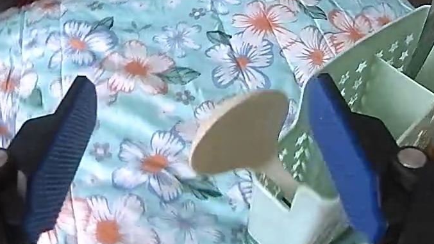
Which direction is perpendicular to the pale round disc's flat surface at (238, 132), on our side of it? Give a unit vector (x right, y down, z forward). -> (0.57, 0.63, -0.53)
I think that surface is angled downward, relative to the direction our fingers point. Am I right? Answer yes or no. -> yes
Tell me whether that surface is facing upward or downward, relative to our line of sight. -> down
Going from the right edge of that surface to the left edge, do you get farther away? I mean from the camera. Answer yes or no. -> no
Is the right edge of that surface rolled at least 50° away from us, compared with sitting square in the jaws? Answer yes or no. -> no
